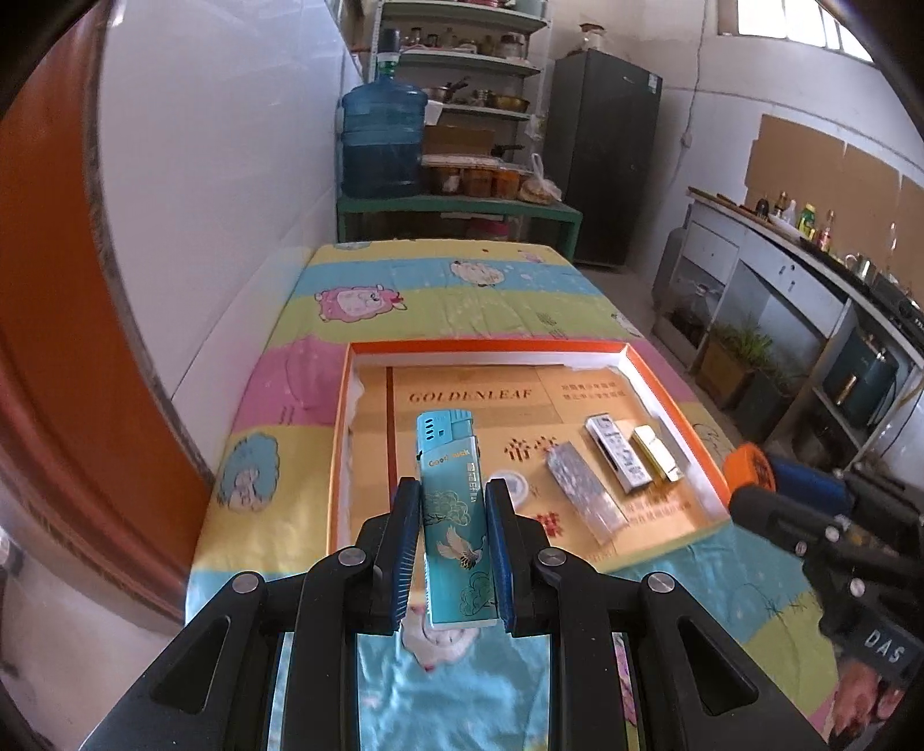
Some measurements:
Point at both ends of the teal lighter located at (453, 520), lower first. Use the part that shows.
(463, 628) and (443, 410)
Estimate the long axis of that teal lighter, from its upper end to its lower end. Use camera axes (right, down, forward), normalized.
[0.10, 0.83, -0.55]
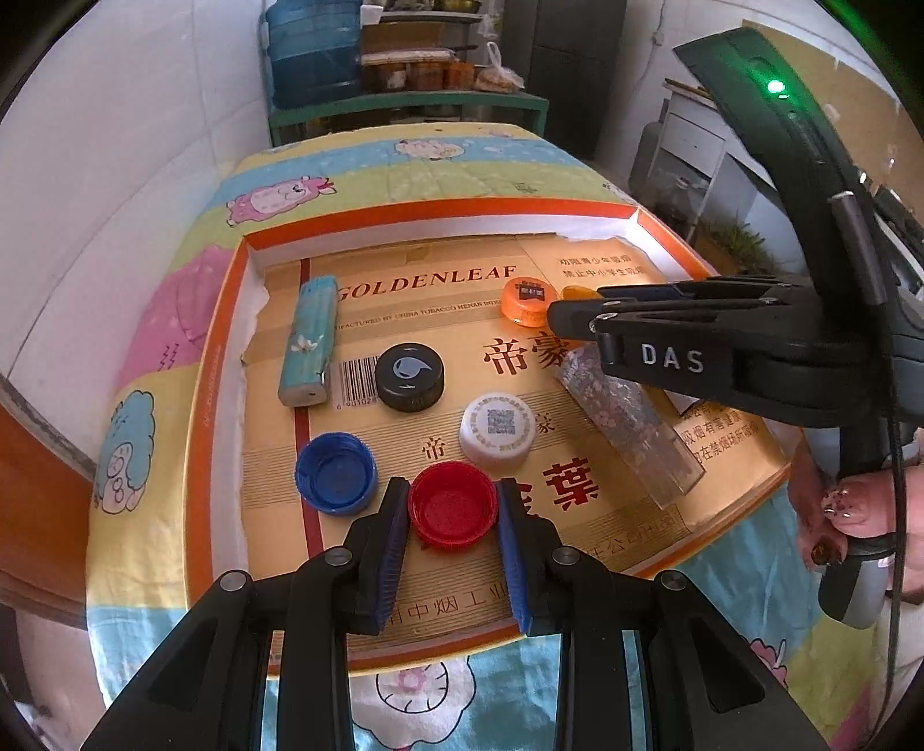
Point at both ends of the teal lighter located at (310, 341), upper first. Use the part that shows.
(322, 274) and (301, 408)
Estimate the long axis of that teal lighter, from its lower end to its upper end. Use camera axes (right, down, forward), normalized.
[-0.18, -0.76, 0.62]
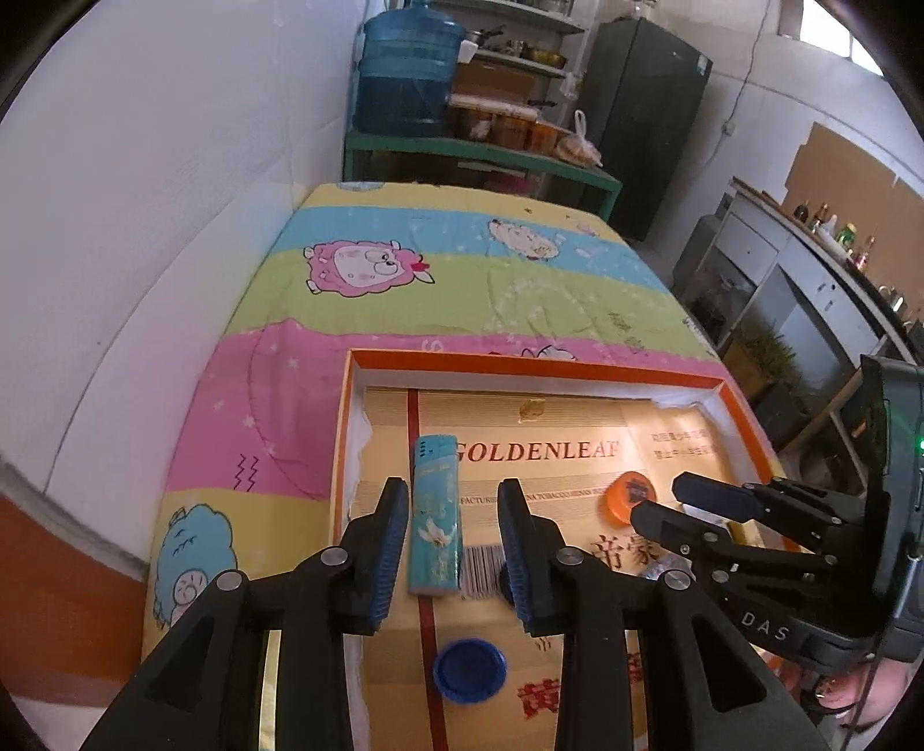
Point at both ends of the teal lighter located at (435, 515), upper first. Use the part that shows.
(435, 434) and (436, 595)
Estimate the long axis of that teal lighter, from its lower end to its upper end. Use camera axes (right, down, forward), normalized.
[-0.04, -0.70, 0.72]
